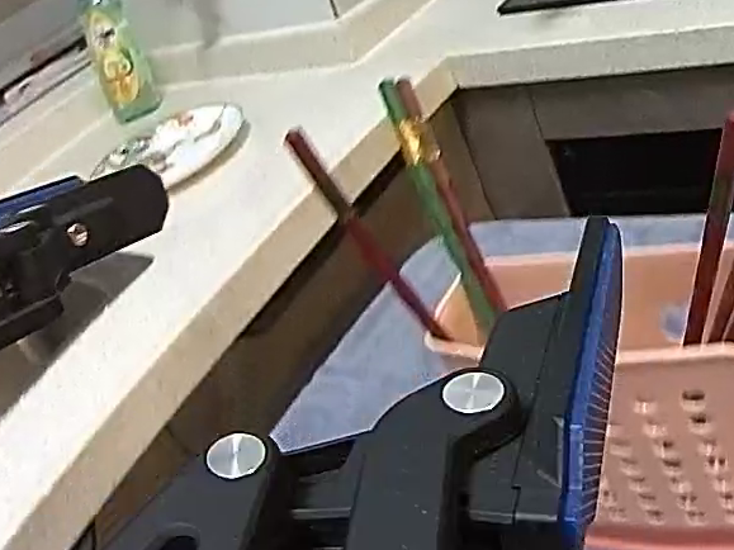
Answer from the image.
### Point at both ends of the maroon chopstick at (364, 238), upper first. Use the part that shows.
(288, 131) and (445, 342)

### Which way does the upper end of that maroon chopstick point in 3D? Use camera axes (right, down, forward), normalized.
x=-0.56, y=-0.71, z=-0.42

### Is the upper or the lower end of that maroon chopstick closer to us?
upper

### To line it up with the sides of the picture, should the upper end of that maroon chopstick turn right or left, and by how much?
turn it 37° right

